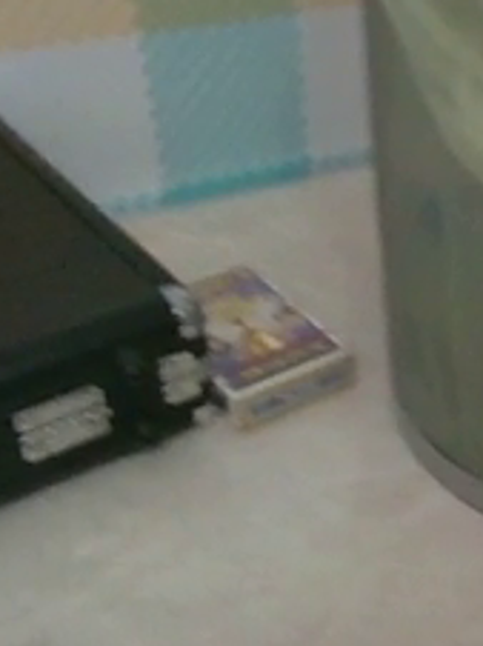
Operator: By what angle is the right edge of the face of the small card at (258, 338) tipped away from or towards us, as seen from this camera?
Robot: towards us by 6 deg
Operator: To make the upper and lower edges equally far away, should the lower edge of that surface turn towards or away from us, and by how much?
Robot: turn it away from us by 54 deg
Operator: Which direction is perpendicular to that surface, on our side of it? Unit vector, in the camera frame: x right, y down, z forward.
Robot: [-0.06, -0.81, -0.58]
